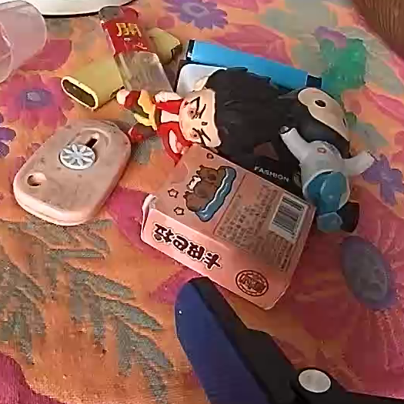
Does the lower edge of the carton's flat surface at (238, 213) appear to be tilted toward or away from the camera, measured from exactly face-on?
toward
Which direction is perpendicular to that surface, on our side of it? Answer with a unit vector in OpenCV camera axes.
[0.25, -0.65, -0.72]
